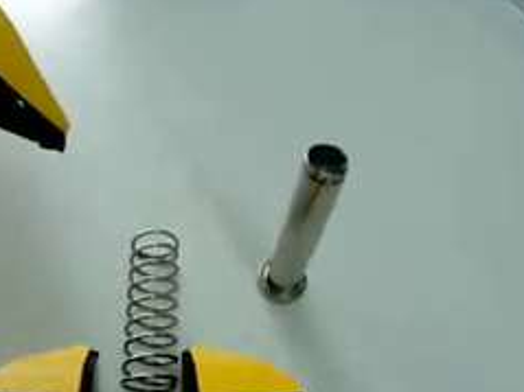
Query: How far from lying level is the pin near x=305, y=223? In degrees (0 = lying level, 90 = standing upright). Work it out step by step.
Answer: Ends: upper x=332, y=144; lower x=275, y=300
Axis, lower to upper (right, down, forward): (0.14, -0.65, -0.75)
Up: (0.15, -0.66, -0.74)
Result: 89 degrees
